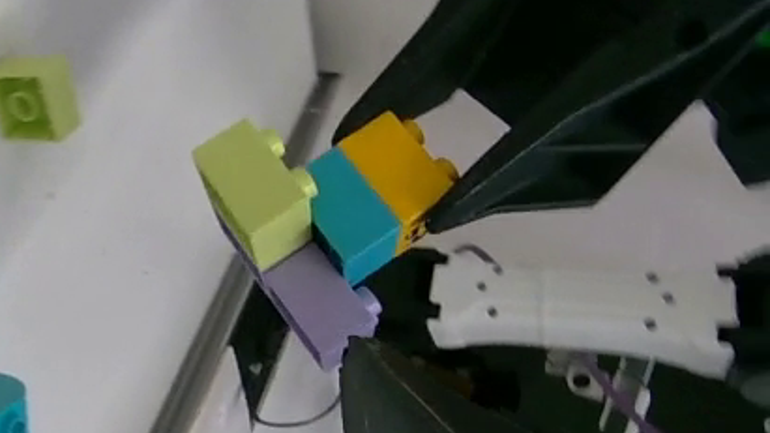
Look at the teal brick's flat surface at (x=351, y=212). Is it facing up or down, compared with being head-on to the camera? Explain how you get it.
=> Normal (right, down, forward): x=0.10, y=-0.34, z=-0.94
Result: up
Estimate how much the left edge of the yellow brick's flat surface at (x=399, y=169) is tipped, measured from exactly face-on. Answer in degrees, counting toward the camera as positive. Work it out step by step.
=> Normal (right, down, forward): x=0.08, y=-0.35, z=-0.93
Result: 6
